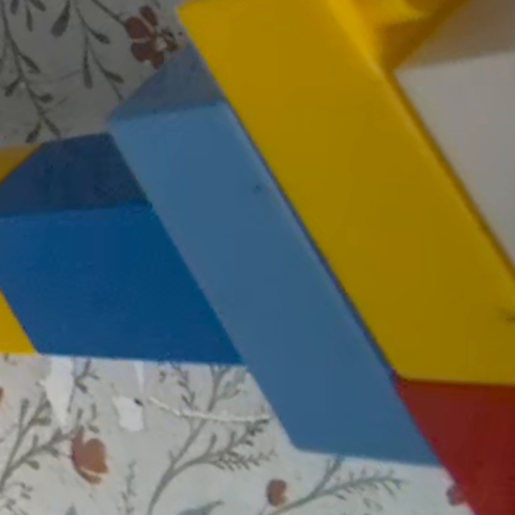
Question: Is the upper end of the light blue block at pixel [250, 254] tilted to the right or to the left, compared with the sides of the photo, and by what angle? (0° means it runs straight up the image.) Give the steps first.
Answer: Ends: upper [140, 65]; lower [377, 473]
Result: to the left by 30°

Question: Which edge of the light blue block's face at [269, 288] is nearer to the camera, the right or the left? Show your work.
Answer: Normal (right, down, forward): x=-0.41, y=0.53, z=-0.75
Result: the right edge

